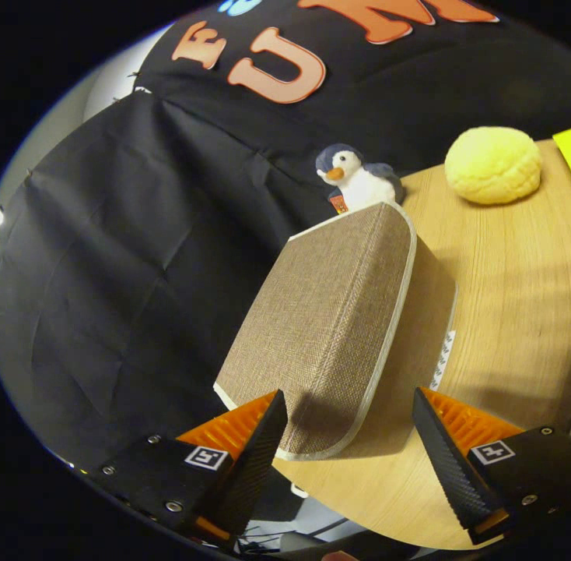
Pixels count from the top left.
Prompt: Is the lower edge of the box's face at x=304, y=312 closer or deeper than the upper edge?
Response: Closer

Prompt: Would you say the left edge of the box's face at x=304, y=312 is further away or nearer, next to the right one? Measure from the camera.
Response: Further away

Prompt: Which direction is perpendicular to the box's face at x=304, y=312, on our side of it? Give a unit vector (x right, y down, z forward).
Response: x=-0.77, y=-0.51, z=-0.39

